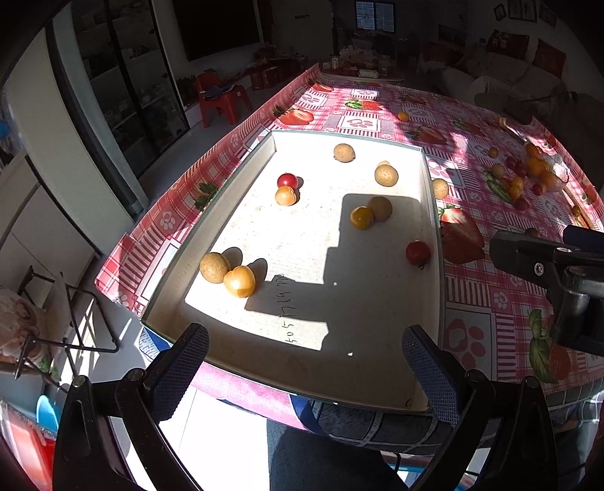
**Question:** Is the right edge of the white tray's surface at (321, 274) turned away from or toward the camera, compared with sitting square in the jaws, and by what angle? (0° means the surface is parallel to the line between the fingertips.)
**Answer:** toward by 5°

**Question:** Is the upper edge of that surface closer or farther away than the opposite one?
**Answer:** farther away

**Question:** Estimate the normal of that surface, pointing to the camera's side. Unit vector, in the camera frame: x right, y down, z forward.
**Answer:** x=-0.08, y=-0.61, z=-0.79

